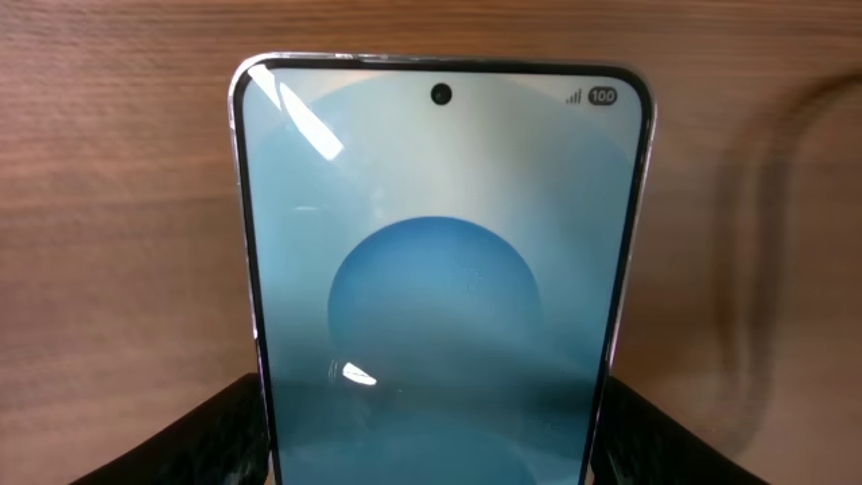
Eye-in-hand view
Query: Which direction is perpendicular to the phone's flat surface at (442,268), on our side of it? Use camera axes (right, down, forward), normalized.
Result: [0.00, 0.29, -0.96]
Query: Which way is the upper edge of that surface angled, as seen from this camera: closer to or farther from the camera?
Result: Closer.
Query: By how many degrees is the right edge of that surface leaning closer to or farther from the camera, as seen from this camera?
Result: Farther by 1 deg.
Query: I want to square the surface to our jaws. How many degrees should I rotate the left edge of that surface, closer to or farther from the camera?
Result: 0 deg.
